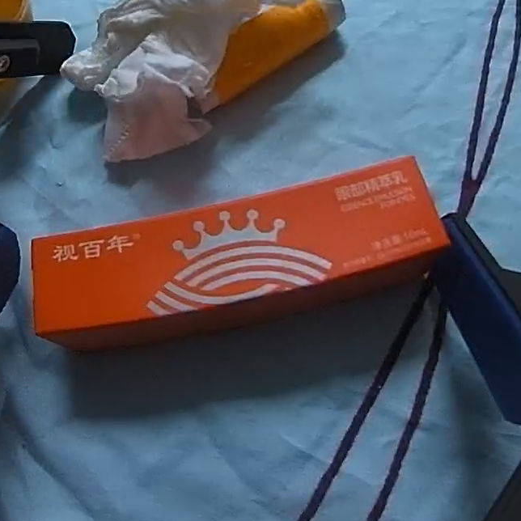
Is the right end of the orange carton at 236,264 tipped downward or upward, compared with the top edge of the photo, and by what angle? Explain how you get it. Ends: right 440,204; left 27,302
Result: Upward by 13°
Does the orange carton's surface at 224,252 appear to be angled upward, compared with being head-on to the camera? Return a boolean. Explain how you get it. Normal (right, down, forward): x=-0.06, y=-0.31, z=-0.95
Result: True
